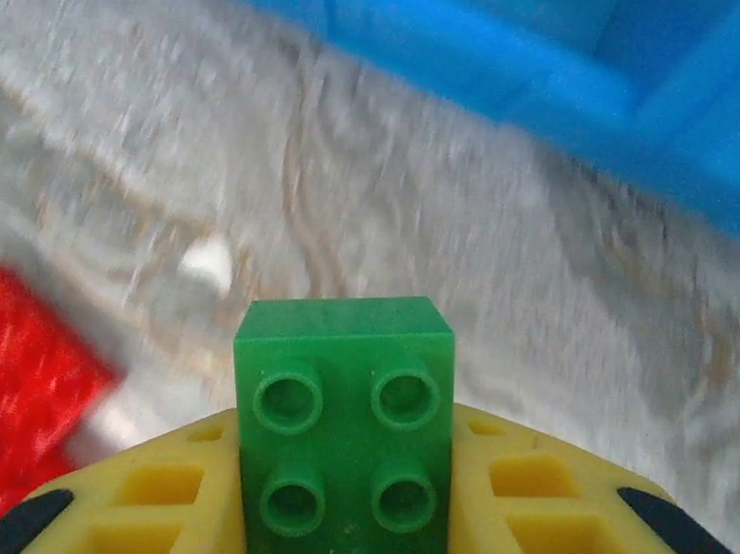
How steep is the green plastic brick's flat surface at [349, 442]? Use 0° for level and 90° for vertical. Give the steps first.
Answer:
Normal (right, down, forward): [0.12, 0.16, -0.98]
Up: [0.10, -0.06, -0.99]
Result: 13°.
